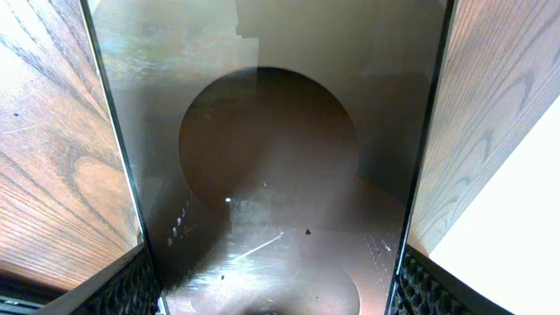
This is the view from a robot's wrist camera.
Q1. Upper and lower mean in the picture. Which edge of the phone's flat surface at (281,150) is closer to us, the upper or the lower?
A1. Upper.

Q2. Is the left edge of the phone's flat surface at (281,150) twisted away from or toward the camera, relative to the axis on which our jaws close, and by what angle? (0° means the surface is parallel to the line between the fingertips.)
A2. Away by 5°.

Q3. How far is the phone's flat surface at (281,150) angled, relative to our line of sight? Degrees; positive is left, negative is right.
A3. 5

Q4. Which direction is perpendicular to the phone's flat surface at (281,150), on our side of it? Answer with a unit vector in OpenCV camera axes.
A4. (-0.09, 0.37, -0.93)

